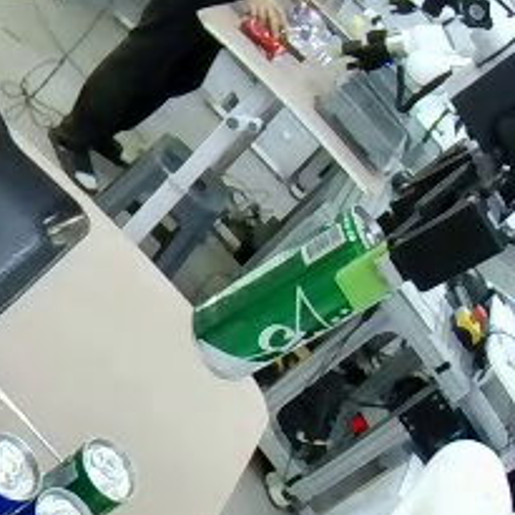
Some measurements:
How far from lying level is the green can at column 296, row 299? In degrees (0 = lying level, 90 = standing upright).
84°.
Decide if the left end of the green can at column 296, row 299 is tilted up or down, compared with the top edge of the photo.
Down.
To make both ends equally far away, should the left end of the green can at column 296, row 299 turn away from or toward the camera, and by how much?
Turn it 28° toward the camera.
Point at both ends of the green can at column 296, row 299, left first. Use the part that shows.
column 204, row 358 and column 386, row 240
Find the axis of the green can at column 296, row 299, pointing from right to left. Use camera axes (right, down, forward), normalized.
[-0.72, 0.51, 0.47]
